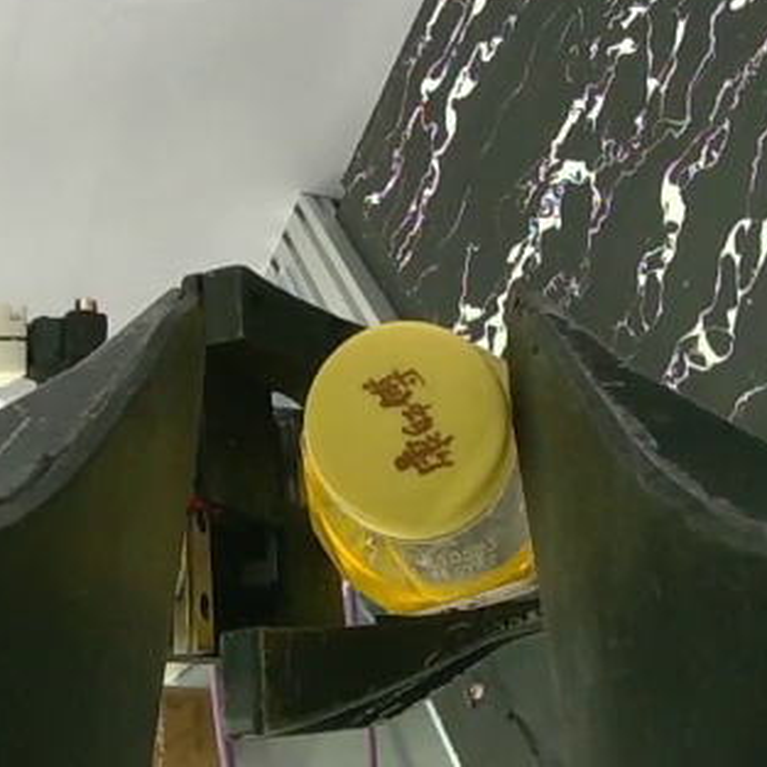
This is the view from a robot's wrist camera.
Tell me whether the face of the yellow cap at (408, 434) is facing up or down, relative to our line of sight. up
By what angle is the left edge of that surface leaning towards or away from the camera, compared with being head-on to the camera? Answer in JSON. {"direction": "away", "degrees": 2}
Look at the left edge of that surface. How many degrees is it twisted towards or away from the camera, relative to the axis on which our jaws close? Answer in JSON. {"direction": "away", "degrees": 4}
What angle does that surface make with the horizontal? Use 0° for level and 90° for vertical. 54 degrees
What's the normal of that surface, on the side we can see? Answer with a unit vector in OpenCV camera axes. [-0.06, -0.25, -0.97]
